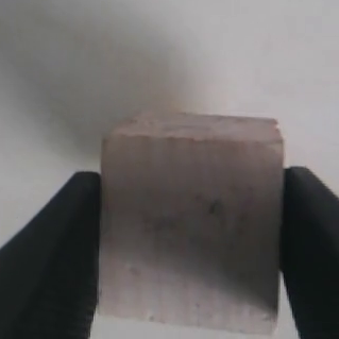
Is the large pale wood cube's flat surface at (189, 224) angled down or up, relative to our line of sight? Down.
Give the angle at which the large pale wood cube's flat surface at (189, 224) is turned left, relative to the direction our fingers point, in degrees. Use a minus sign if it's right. 8
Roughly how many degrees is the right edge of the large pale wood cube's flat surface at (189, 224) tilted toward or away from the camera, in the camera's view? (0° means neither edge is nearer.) Toward by 7 degrees.
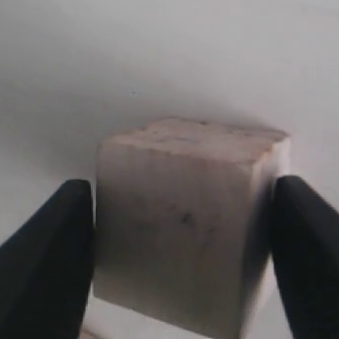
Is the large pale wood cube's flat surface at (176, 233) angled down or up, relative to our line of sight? Down.
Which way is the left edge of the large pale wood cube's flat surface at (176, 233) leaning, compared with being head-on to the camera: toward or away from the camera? Away.
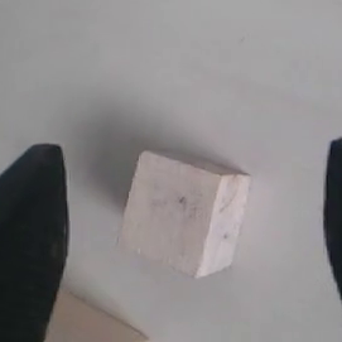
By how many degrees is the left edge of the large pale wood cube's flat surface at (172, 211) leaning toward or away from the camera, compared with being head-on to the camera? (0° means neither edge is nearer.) Away by 26 degrees.
